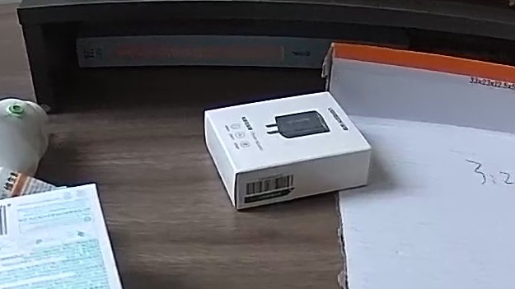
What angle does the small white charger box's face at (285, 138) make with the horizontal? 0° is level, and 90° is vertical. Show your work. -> Normal (right, down, forward): [0.02, -0.79, -0.61]
Up: [0.05, -0.82, -0.57]
Result: 3°
